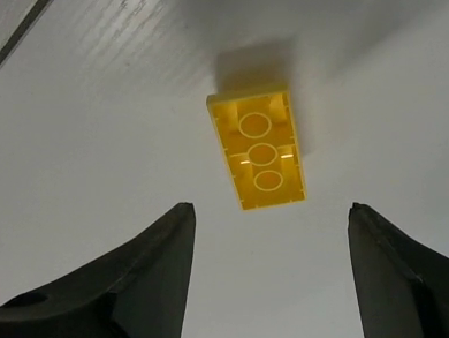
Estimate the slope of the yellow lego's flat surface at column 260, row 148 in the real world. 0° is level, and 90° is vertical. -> 2 degrees
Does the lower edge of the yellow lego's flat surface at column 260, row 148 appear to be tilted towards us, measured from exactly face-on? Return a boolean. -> false
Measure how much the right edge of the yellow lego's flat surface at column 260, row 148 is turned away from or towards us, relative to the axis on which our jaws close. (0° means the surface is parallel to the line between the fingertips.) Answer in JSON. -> {"direction": "away", "degrees": 6}
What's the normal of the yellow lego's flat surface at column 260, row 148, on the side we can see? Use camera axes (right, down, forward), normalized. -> (0.03, 0.70, -0.71)
